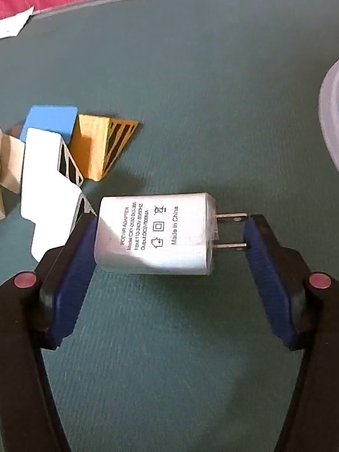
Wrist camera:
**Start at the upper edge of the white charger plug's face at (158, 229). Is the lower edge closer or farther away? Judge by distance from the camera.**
Closer

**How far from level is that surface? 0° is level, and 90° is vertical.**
10°

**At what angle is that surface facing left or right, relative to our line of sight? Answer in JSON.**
{"direction": "left", "degrees": 12}

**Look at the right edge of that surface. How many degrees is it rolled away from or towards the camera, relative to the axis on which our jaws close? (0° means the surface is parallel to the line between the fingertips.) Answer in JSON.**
{"direction": "towards", "degrees": 10}

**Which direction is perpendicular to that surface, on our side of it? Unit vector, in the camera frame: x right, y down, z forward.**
(-0.17, -0.34, -0.93)

